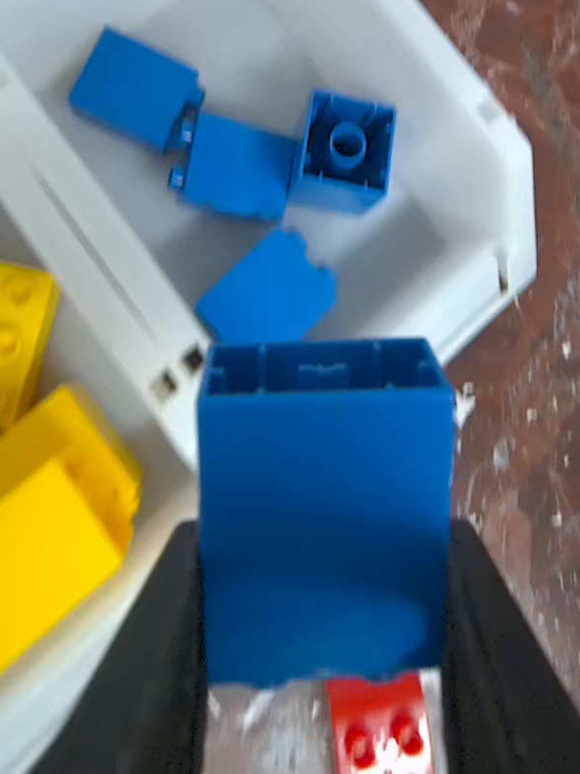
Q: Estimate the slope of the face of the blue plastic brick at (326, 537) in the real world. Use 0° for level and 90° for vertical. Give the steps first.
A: Normal (right, down, forward): x=0.04, y=0.41, z=-0.91
Up: x=0.12, y=0.05, z=-0.99
Result: 22 degrees
